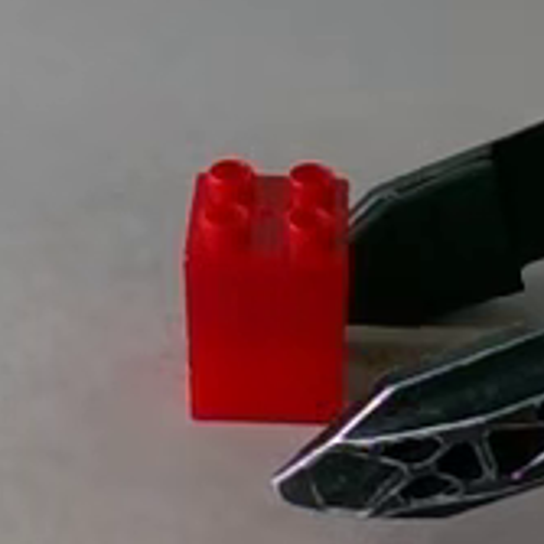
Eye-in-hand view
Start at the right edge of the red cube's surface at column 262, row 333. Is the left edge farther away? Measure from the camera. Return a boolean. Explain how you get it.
Normal (right, down, forward): [-0.19, 0.59, -0.79]
Result: True
